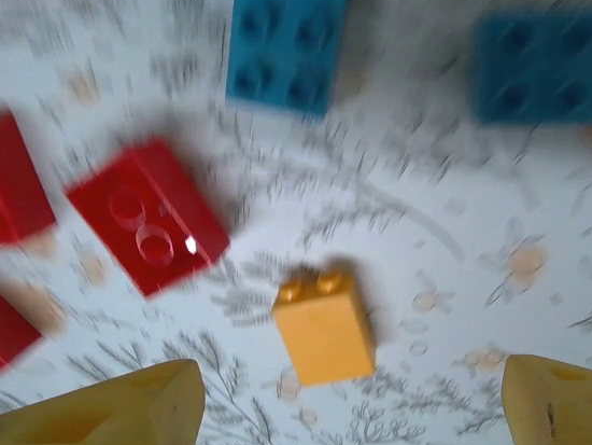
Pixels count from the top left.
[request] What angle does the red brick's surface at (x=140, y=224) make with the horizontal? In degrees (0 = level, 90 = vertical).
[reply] 1 degree
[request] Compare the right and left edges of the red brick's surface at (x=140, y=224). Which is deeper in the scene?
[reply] Left
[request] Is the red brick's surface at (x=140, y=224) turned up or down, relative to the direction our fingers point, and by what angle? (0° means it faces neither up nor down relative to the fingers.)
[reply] 6 degrees up
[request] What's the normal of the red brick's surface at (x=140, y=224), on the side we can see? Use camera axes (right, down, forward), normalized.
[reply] (-0.19, 0.34, -0.92)
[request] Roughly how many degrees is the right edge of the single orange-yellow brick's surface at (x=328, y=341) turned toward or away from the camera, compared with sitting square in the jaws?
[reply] 5 degrees toward
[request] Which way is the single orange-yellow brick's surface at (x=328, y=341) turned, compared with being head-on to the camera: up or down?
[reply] Down
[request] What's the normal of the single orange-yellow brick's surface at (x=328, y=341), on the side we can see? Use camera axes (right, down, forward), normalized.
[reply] (-0.19, 0.36, -0.92)
